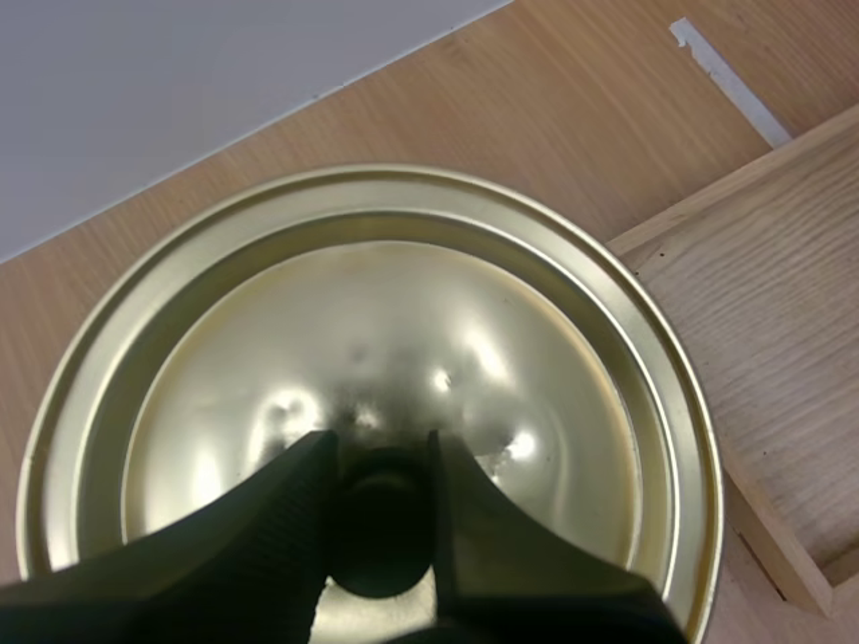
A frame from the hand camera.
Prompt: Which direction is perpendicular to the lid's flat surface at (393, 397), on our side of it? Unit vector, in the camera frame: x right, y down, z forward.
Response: x=0.02, y=-0.12, z=-0.99

